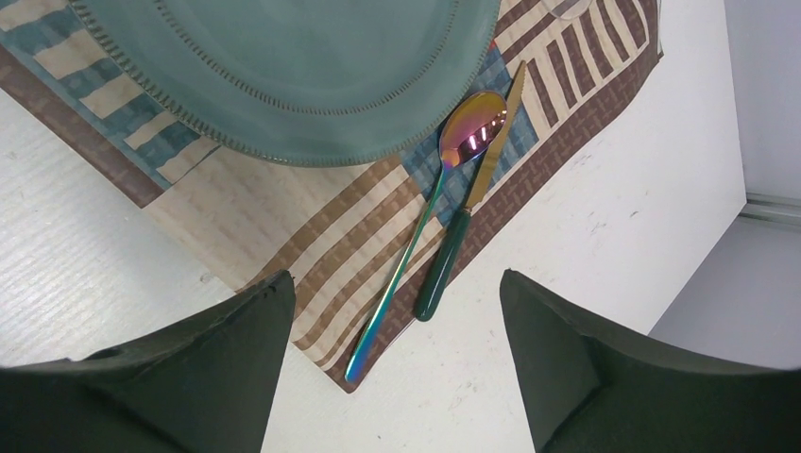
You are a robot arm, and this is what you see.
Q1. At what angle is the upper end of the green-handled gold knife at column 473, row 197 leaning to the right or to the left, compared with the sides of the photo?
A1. 24° right.

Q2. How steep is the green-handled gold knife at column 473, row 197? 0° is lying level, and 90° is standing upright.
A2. 3°.

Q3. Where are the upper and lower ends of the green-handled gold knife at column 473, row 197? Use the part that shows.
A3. column 532, row 64 and column 418, row 319

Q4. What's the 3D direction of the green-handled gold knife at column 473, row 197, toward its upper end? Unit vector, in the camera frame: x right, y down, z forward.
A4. (0.42, -0.91, 0.07)

